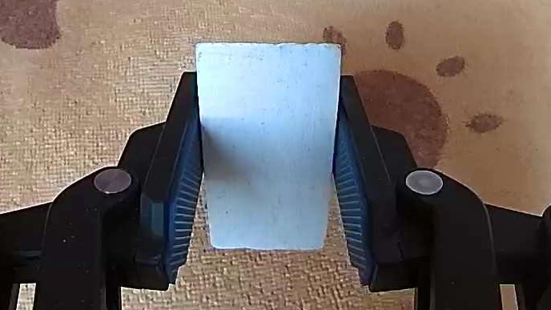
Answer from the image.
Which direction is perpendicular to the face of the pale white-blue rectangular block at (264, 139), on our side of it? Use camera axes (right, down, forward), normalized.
[0.02, 0.58, -0.82]
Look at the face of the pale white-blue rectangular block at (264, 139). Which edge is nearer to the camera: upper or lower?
the upper edge
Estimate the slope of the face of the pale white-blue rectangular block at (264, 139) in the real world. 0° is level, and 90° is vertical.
59 deg
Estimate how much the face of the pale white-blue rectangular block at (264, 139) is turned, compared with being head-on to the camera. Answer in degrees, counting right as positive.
0
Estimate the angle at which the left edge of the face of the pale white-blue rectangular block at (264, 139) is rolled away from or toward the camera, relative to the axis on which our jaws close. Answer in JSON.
{"direction": "none", "degrees": 0}
